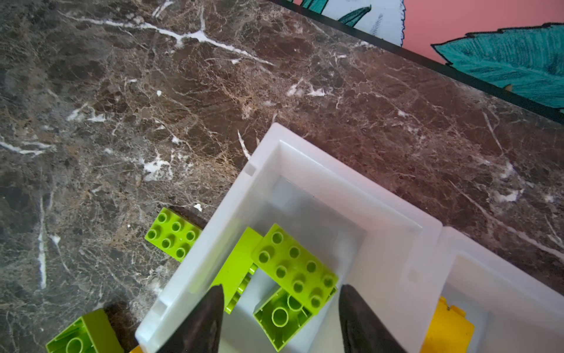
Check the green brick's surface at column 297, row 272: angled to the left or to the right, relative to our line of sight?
to the right
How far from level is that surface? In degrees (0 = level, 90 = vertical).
6°
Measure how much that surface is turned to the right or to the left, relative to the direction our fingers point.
to the right by 4°
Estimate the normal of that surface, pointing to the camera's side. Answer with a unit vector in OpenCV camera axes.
(0.07, -0.19, -0.98)
